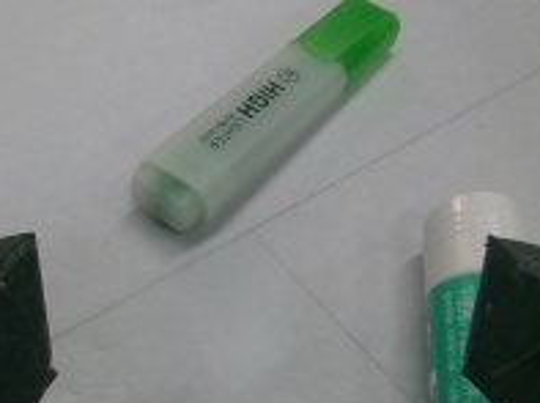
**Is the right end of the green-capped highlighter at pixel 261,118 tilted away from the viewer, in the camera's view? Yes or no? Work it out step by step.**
Ends: right 391,9; left 147,215
Axis, left to right (right, down, forward): [0.56, -0.54, 0.63]
Result: yes

